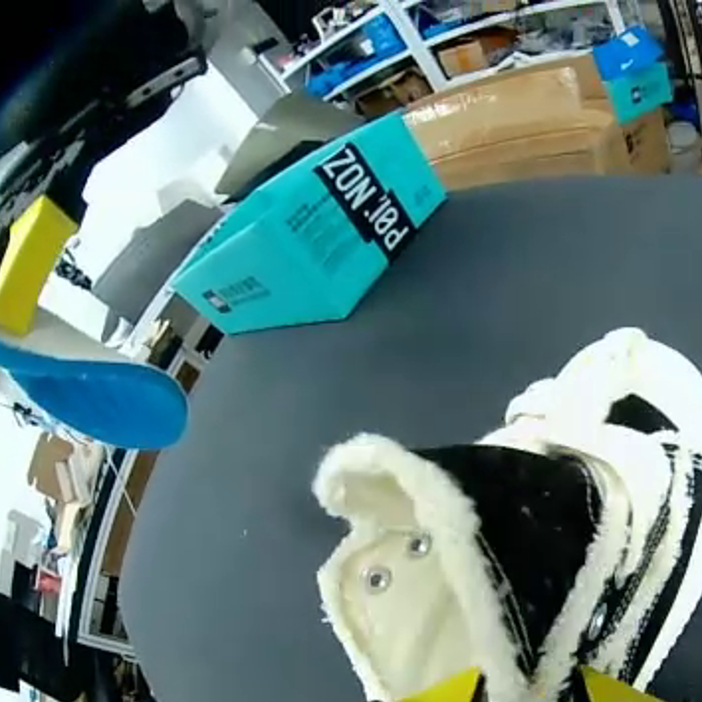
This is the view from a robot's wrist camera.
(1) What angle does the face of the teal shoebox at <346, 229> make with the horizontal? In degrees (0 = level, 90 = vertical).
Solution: 89 degrees
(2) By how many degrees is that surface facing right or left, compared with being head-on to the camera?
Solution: 36 degrees right
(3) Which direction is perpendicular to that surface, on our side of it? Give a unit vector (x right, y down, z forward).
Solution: [0.60, 0.05, -0.80]
